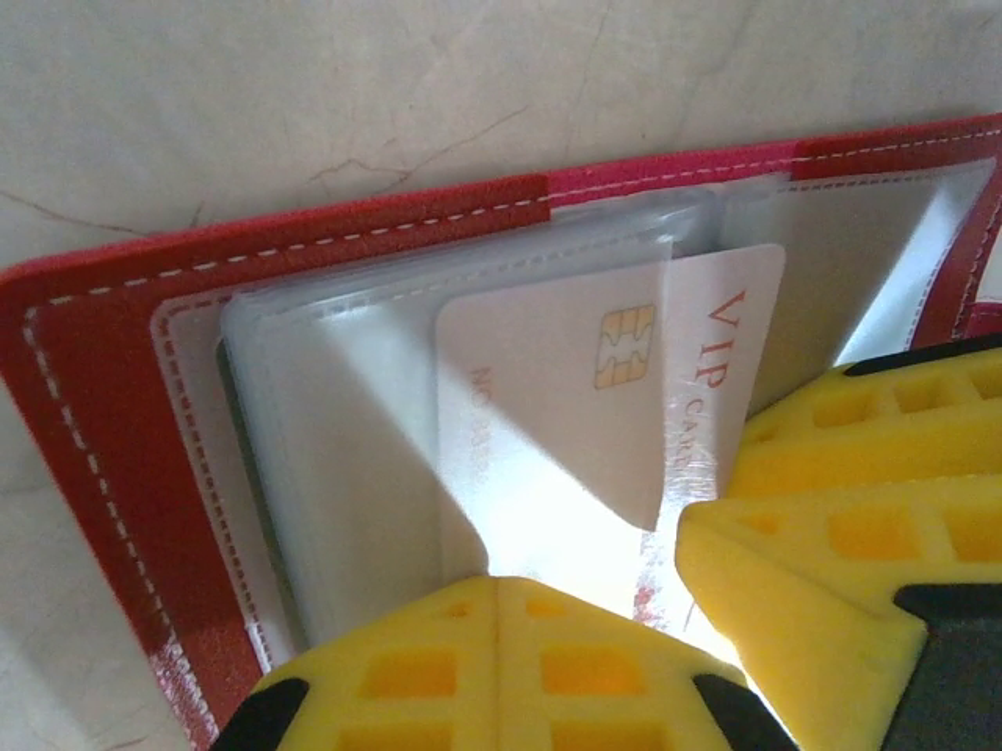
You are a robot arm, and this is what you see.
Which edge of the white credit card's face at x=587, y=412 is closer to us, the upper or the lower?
The upper edge

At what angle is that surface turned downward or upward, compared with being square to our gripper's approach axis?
Downward by 2°

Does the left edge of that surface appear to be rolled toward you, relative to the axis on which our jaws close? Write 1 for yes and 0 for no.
1

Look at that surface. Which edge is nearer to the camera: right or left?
The left edge

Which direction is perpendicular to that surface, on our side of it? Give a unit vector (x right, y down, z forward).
x=0.43, y=0.43, z=-0.80

